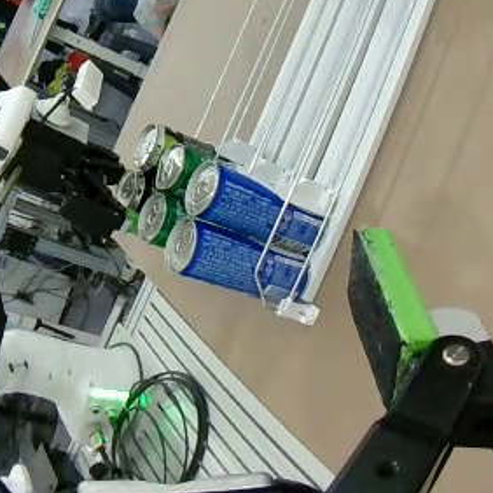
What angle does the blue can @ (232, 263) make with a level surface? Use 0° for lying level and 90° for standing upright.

86°

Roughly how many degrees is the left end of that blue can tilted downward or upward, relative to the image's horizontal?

19° up

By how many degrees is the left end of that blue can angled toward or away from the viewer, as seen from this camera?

29° toward

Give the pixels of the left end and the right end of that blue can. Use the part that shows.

(166, 240) and (297, 284)

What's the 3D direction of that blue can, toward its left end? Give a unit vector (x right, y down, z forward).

x=-0.82, y=-0.29, z=-0.49

